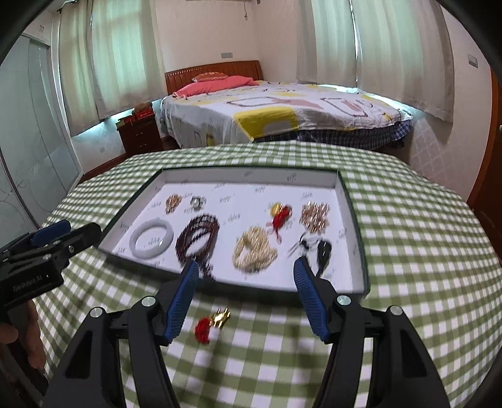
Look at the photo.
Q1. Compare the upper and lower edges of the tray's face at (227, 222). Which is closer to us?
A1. the lower edge

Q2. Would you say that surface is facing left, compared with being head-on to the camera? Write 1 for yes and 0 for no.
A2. 1

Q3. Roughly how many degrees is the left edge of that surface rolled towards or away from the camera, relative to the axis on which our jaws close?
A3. 6° away from the camera

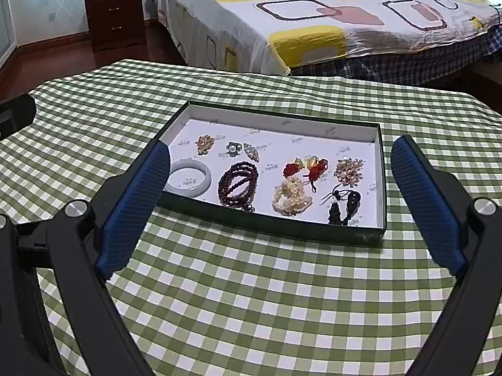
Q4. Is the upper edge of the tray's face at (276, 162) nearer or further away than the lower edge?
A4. further away

